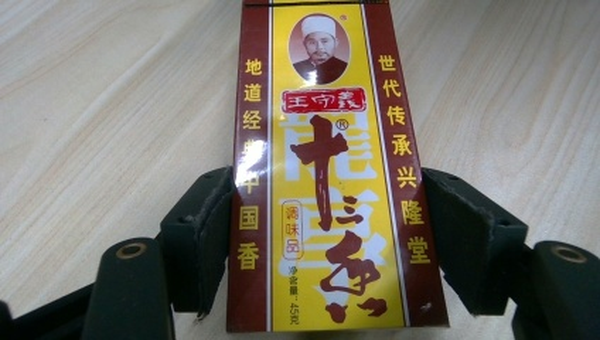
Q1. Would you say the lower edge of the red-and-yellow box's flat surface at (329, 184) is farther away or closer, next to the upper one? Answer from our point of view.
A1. closer

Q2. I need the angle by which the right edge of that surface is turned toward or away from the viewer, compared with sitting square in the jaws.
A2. toward by 1 degree

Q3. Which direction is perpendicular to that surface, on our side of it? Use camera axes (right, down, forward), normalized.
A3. x=-0.02, y=-0.34, z=-0.94

